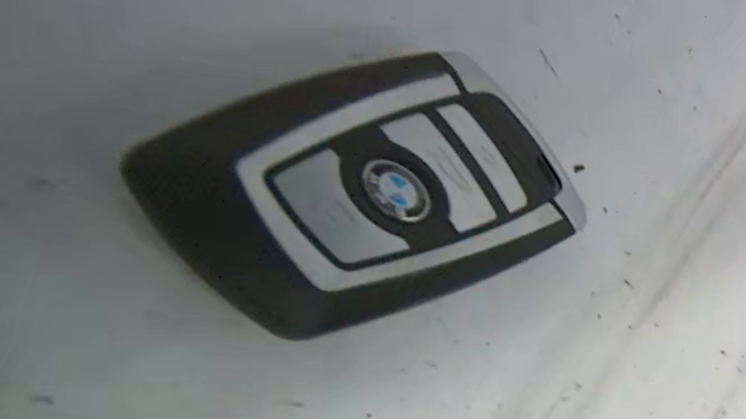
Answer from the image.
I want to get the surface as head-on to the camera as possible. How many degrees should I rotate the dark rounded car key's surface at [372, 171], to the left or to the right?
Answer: Turn it left by 15 deg
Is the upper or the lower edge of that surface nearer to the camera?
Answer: Lower
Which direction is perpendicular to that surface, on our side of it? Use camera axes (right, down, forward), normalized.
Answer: (0.23, -0.32, -0.92)
